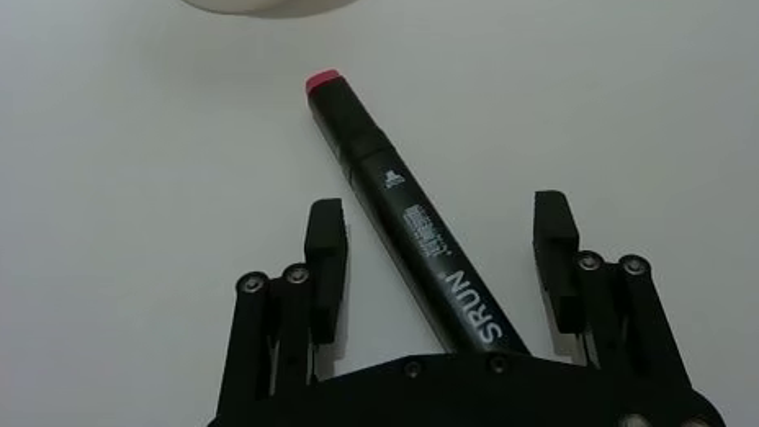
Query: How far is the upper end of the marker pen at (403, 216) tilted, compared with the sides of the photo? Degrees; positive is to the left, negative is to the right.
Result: 32
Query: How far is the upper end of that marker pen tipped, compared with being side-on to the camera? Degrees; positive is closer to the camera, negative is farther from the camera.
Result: -32
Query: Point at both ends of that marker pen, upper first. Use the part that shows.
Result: (316, 75) and (500, 372)
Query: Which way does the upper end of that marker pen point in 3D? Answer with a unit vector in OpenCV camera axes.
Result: (-0.45, -0.73, 0.51)
